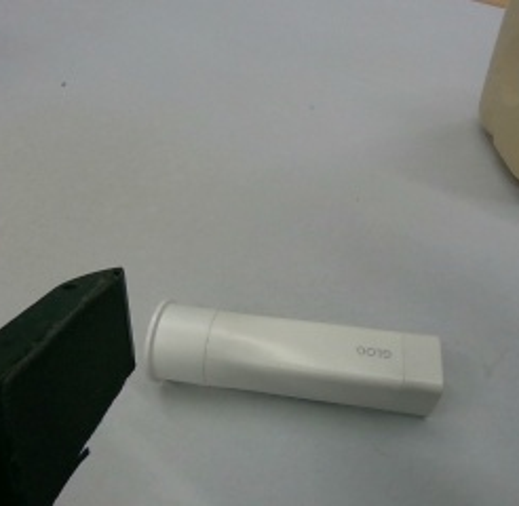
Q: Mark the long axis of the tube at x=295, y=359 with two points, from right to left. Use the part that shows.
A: x=444, y=381 and x=147, y=337
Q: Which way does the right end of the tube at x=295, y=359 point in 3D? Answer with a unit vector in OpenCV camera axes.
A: [0.98, 0.14, -0.15]
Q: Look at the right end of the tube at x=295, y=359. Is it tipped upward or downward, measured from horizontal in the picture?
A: down
